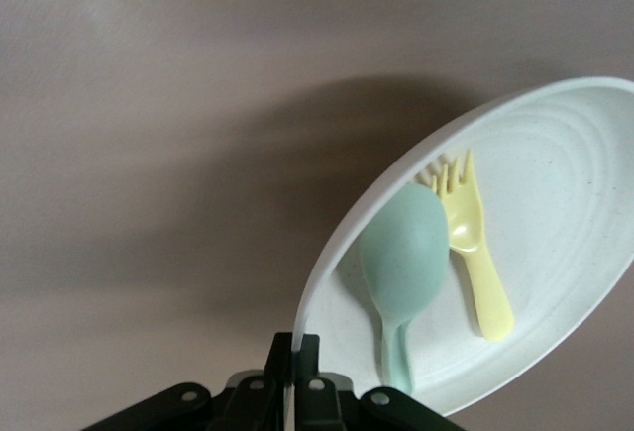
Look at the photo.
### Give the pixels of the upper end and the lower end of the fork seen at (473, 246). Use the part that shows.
(446, 158) and (502, 340)

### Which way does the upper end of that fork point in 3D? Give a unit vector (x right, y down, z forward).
x=-0.42, y=-0.80, z=-0.43

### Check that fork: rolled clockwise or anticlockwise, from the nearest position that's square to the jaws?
anticlockwise

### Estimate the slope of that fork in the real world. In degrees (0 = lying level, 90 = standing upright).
7 degrees

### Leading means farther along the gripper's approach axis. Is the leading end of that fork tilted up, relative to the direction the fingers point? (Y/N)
N

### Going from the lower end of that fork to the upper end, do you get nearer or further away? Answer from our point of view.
nearer

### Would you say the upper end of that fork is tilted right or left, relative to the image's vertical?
left

